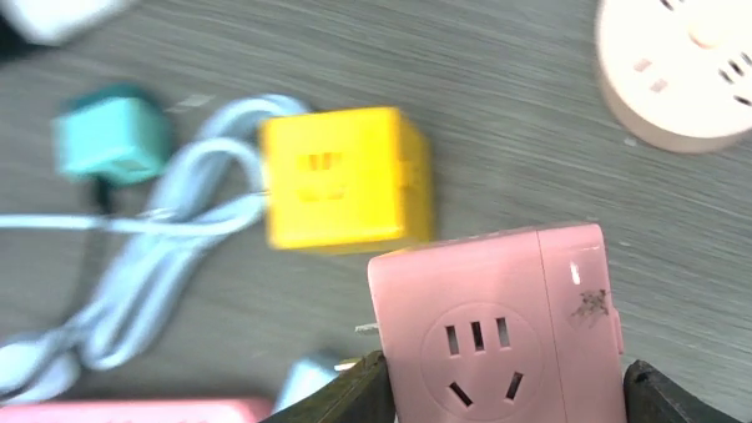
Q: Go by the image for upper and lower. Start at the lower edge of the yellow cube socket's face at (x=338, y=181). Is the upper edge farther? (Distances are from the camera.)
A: yep
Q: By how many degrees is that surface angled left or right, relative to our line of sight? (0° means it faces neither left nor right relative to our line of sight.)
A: 23° left
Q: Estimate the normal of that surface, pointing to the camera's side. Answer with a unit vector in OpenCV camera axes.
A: x=-0.33, y=-0.14, z=-0.93
